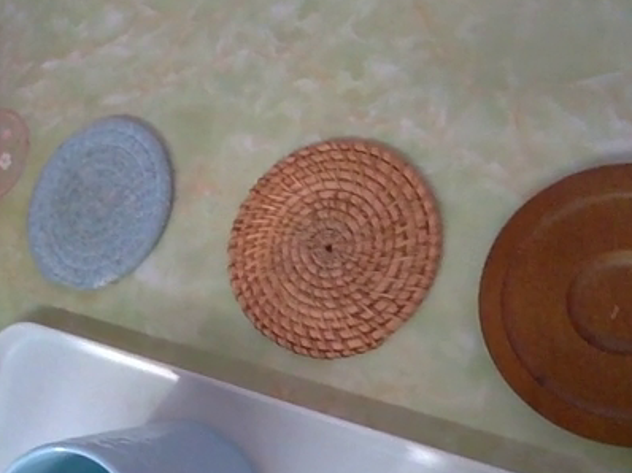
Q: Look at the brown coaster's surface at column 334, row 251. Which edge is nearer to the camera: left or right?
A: right
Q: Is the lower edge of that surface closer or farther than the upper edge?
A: closer
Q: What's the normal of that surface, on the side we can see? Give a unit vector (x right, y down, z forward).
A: x=-0.36, y=-0.24, z=-0.90
